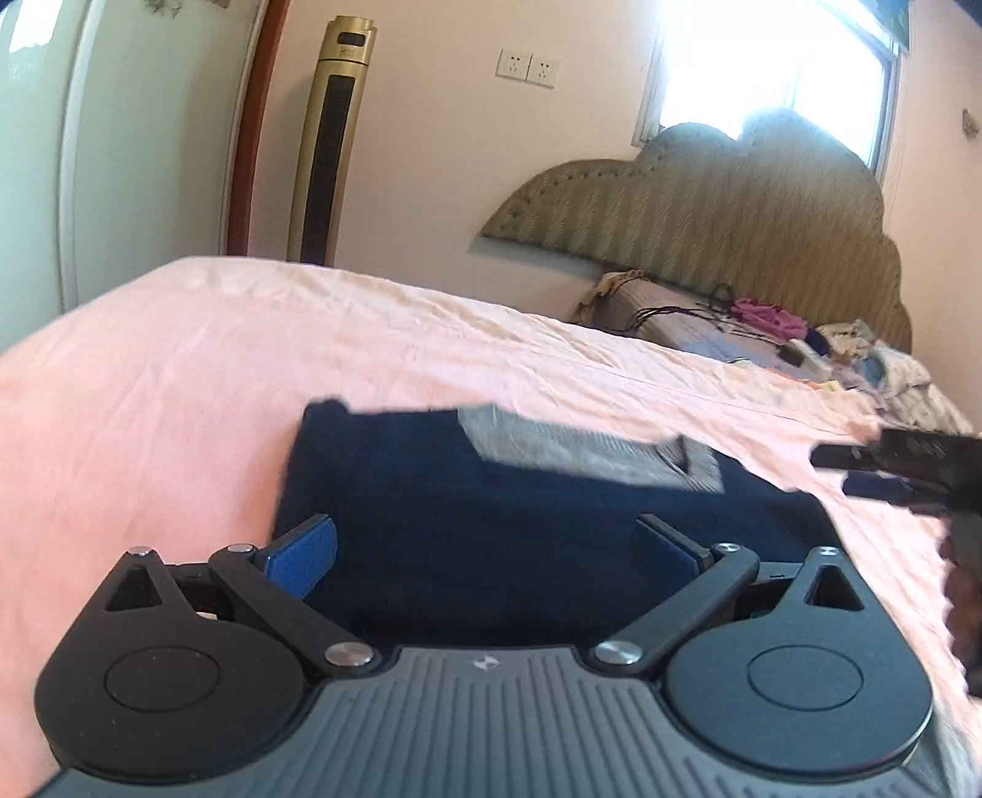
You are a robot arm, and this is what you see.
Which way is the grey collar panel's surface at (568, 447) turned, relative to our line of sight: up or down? up
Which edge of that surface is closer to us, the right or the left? the left edge
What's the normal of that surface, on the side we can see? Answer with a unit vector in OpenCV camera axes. x=0.27, y=-0.86, z=-0.43
